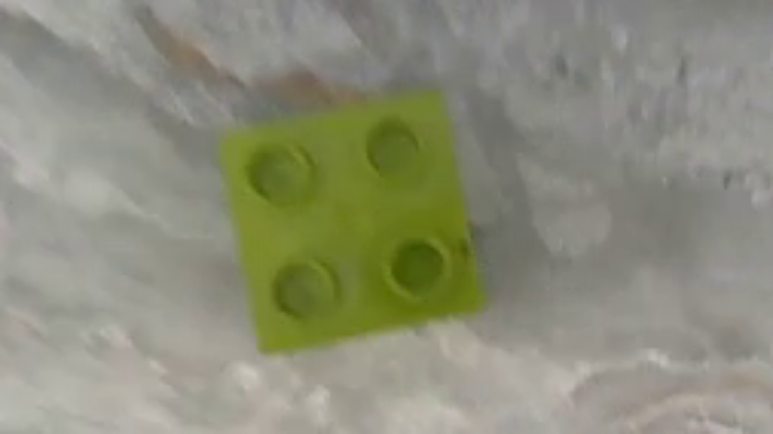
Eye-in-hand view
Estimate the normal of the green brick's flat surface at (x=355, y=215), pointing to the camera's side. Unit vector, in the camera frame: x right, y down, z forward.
x=-0.06, y=-0.04, z=-1.00

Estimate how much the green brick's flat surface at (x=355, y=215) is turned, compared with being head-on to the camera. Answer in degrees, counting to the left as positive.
5

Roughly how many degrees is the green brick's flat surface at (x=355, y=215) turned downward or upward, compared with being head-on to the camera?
2° upward

